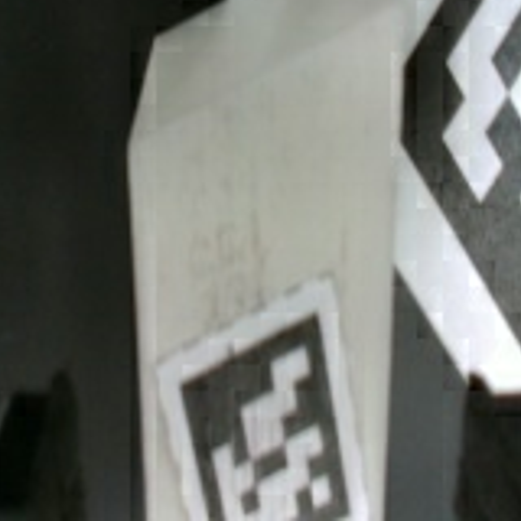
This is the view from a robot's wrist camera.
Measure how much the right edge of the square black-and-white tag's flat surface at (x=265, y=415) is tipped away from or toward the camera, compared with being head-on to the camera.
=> 7 degrees away
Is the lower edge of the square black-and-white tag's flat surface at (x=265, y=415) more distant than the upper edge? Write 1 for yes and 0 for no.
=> 1
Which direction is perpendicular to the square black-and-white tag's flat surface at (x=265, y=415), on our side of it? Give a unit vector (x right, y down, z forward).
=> (0.09, 0.45, -0.89)
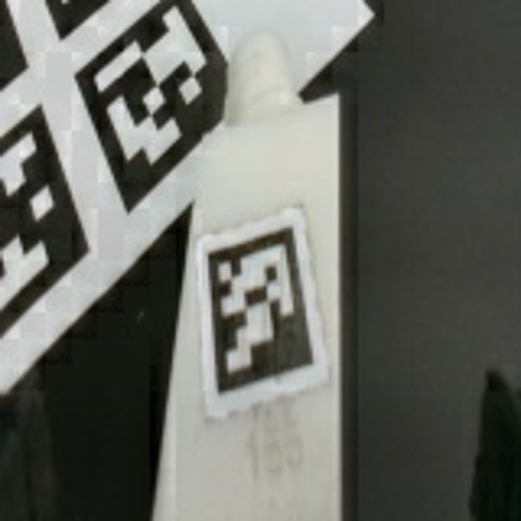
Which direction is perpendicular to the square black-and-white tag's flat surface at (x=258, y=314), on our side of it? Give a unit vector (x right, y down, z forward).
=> (-0.08, -0.57, -0.82)
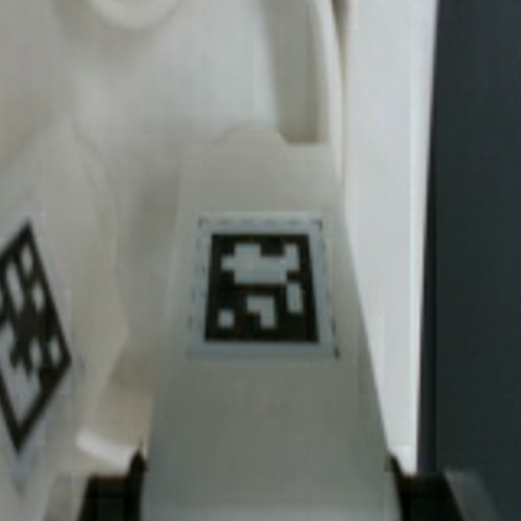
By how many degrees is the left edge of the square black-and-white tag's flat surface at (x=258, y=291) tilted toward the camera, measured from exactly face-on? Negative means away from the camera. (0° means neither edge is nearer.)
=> 3
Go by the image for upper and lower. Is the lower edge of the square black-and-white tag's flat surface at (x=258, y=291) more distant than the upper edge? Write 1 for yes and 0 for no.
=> 0
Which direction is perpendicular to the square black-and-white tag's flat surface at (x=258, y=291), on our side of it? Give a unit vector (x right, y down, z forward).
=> (0.03, -0.79, -0.62)
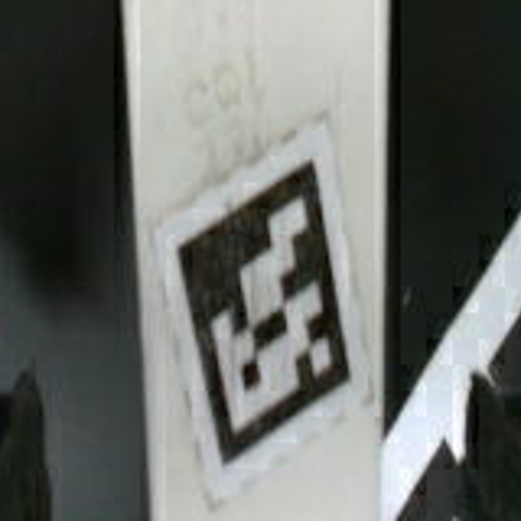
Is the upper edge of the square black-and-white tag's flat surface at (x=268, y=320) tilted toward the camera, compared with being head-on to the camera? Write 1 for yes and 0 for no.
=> 1
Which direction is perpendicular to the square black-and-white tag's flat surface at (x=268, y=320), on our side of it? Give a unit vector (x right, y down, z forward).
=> (0.22, 0.36, -0.91)
